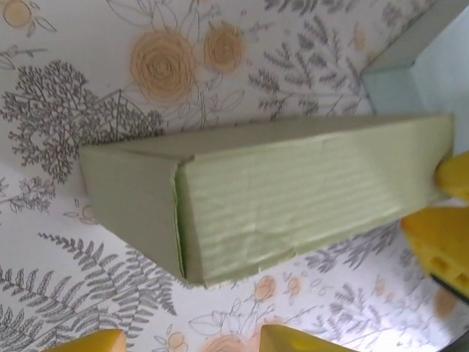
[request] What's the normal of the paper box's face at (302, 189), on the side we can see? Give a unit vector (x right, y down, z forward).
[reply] (0.58, 0.03, -0.82)
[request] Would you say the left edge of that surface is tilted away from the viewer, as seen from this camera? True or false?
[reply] false
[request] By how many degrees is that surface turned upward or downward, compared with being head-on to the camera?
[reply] downward by 5°
